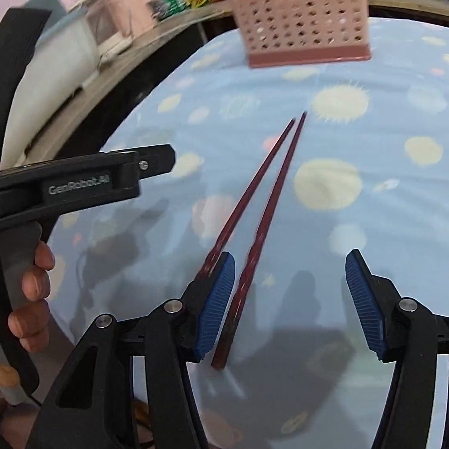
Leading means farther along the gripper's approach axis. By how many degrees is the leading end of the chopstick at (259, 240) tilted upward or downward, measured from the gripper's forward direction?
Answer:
42 deg up.
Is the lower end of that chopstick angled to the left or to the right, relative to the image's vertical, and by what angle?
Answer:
19 deg left.
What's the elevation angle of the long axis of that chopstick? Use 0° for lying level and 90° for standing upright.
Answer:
1 deg.
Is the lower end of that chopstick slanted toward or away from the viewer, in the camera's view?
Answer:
Toward.
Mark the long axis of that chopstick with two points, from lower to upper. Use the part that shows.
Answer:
(216, 369) and (305, 111)
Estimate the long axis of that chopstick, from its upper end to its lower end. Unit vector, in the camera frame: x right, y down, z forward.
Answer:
[-0.37, 0.86, -0.34]
